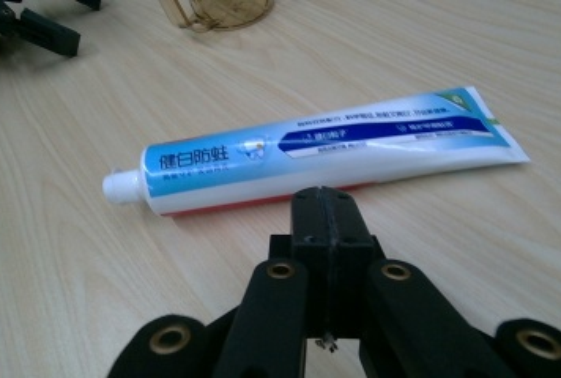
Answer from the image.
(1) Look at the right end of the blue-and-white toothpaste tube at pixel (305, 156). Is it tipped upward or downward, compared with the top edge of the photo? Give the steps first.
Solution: Ends: right (524, 116); left (104, 193)
Result: up
